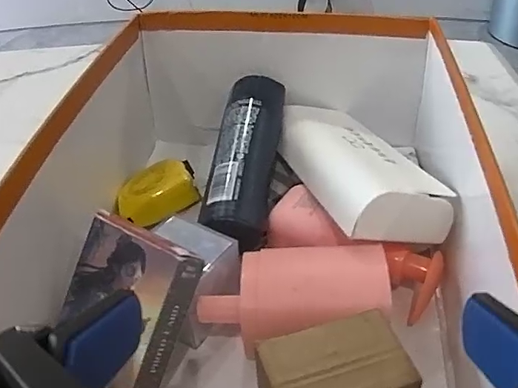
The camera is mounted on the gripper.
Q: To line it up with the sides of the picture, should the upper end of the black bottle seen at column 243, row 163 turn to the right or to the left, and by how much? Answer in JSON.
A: {"turn": "left", "degrees": 11}
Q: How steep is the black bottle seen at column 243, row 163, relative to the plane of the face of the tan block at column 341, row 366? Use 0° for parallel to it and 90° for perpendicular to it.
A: 12°
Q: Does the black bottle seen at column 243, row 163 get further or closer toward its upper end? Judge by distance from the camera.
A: Further
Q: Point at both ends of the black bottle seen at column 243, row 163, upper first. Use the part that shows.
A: column 262, row 75 and column 226, row 251
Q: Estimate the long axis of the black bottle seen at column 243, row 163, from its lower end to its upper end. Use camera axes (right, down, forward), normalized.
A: x=0.12, y=-0.75, z=0.65
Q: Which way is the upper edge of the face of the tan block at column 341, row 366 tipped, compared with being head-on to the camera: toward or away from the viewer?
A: Away
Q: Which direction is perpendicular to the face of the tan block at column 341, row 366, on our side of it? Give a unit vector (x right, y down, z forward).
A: x=-0.04, y=-0.79, z=-0.61
